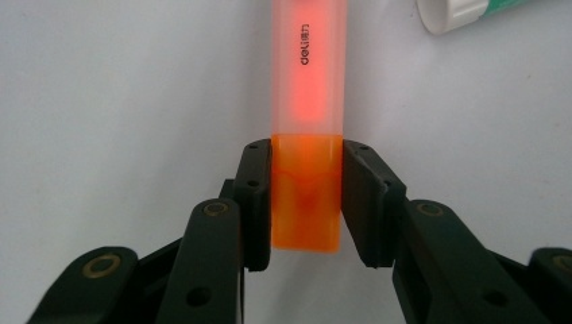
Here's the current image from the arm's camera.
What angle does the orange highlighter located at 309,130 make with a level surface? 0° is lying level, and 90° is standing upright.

6 degrees

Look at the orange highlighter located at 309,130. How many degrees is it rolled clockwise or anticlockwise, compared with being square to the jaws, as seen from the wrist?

clockwise by 1 degree

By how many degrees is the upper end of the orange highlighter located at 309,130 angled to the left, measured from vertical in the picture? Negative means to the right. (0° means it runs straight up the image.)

-1

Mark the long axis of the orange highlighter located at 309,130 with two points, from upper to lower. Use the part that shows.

312,0 and 306,250

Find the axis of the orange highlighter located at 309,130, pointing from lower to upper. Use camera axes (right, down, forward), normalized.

[0.01, -0.99, -0.15]

